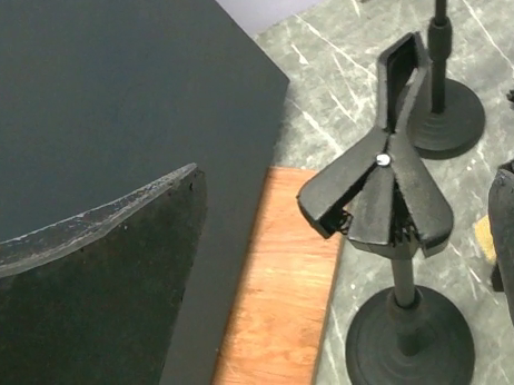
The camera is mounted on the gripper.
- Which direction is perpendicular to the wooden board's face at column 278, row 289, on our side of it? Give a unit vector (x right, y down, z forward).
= x=-0.26, y=-0.48, z=-0.84
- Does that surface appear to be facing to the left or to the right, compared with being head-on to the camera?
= to the left
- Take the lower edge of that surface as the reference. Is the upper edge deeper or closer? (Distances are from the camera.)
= deeper
